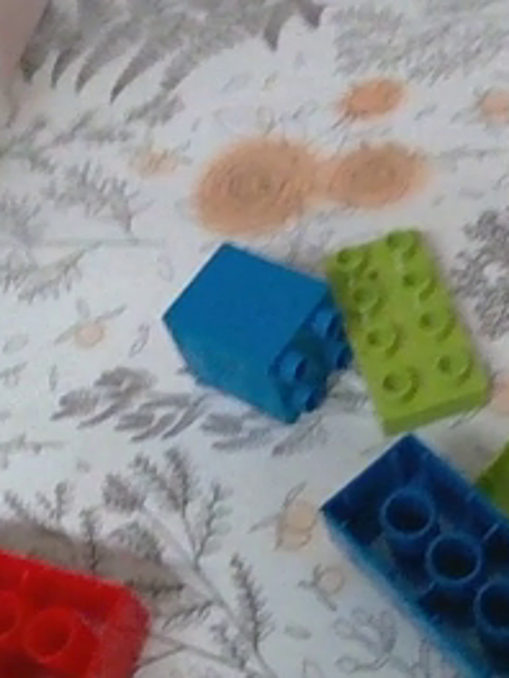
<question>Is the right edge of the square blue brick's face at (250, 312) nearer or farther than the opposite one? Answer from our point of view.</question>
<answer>nearer</answer>
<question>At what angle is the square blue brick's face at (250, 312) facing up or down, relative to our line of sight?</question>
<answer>up by 37°</answer>
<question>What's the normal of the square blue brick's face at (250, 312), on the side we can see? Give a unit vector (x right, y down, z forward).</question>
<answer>(-0.22, -0.57, -0.79)</answer>
